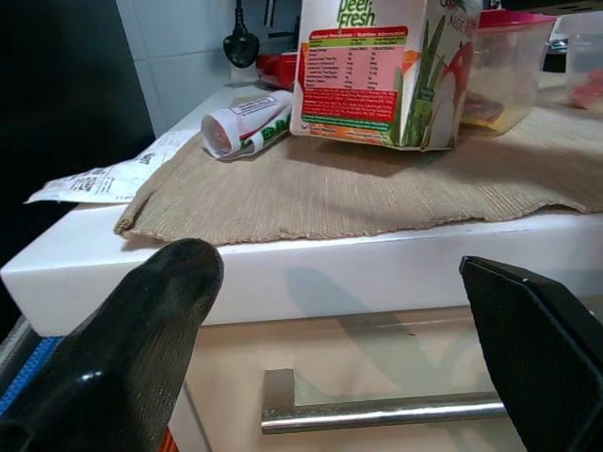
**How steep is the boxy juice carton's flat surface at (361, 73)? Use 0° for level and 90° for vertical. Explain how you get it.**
Normal (right, down, forward): (-0.61, 0.21, -0.76)
Up: (-0.08, -0.85, -0.52)
Result: 75 deg

